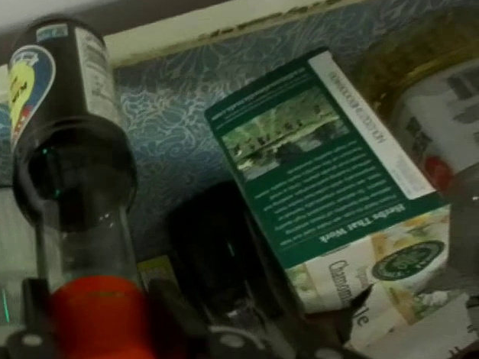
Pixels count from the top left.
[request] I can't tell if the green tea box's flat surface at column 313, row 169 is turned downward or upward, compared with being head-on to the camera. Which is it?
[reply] Up.
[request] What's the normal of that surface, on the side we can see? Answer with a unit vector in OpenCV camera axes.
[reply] x=-0.24, y=-0.49, z=-0.84
